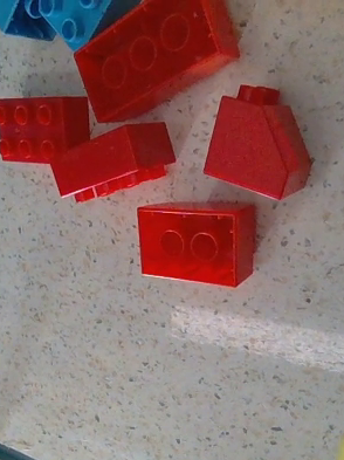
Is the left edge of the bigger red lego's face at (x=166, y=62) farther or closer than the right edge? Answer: Farther
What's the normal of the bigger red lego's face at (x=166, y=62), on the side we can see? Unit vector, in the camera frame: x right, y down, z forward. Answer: (-0.53, 0.18, -0.83)
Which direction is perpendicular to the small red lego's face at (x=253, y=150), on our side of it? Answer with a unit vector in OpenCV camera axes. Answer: (-0.48, 0.18, -0.86)
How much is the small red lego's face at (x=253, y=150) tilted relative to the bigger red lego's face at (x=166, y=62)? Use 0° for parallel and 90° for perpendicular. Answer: 4 degrees
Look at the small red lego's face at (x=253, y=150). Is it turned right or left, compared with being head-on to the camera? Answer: Left
